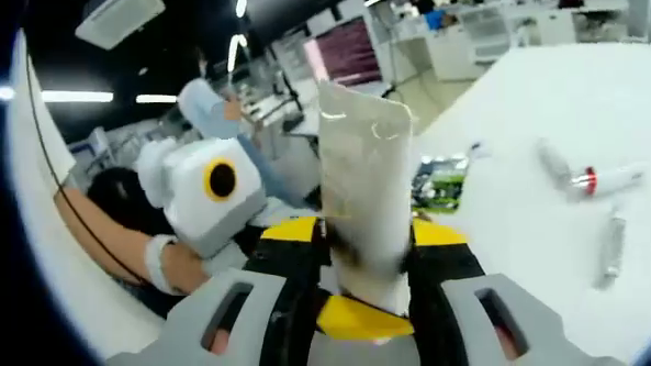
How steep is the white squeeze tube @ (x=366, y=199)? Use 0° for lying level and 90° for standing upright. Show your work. Ends: lower (x=377, y=317); upper (x=356, y=79)
Axis, upper to lower (right, down, forward): x=0.11, y=0.95, z=0.30
Up: x=-0.45, y=-0.75, z=-0.49
Result: 65°
